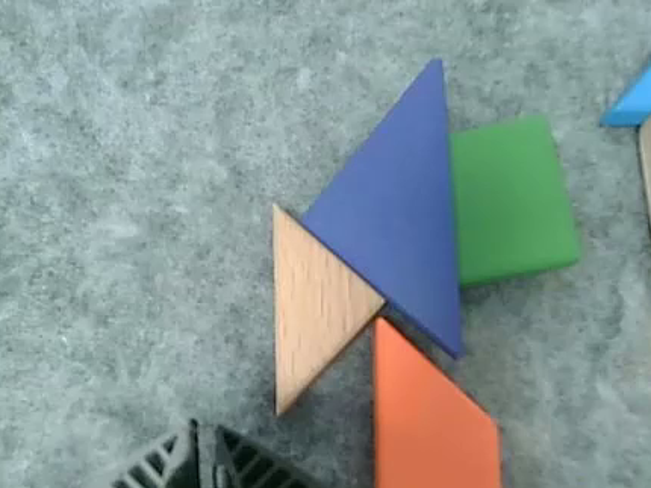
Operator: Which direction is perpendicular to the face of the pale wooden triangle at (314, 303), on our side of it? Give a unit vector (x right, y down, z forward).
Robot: (0.12, -0.30, -0.95)
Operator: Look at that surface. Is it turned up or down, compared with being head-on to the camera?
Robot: Up.
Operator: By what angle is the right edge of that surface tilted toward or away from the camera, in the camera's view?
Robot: 6 degrees away.
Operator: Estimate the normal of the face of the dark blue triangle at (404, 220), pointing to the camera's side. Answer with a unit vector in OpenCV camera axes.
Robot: (-0.02, -0.18, -0.98)
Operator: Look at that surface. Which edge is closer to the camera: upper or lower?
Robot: Lower.
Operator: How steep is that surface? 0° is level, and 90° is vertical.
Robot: 13 degrees.
